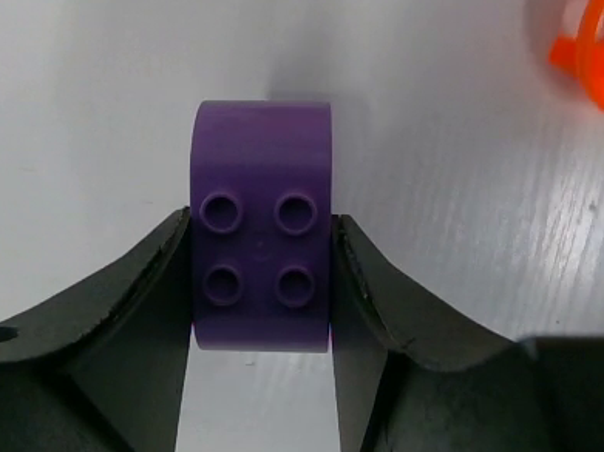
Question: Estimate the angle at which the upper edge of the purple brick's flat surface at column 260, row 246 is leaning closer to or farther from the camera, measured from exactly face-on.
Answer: 12 degrees closer

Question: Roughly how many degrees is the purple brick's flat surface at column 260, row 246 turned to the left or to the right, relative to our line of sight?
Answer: 5 degrees left

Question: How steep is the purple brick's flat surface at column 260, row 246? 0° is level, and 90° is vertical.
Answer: 7 degrees

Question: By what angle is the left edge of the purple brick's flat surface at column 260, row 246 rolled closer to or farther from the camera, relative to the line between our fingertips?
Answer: 2 degrees farther

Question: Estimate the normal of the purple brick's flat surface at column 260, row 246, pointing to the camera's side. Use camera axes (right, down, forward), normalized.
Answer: [-0.02, 0.18, -0.98]

